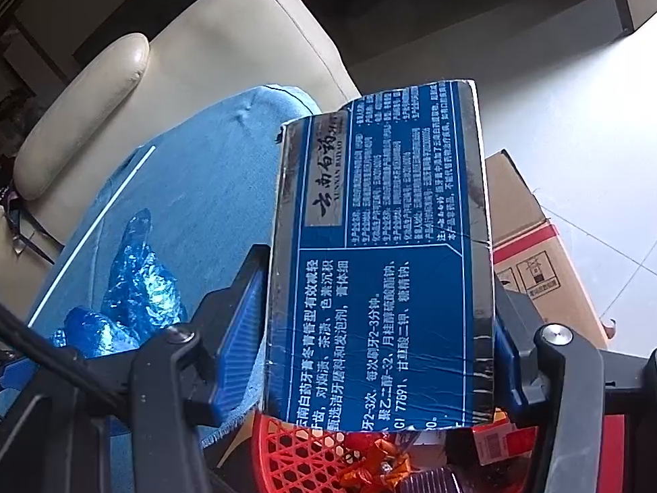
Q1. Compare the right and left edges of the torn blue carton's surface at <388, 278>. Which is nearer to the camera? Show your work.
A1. Normal (right, down, forward): [-0.29, -0.26, -0.92]
Result: The right edge

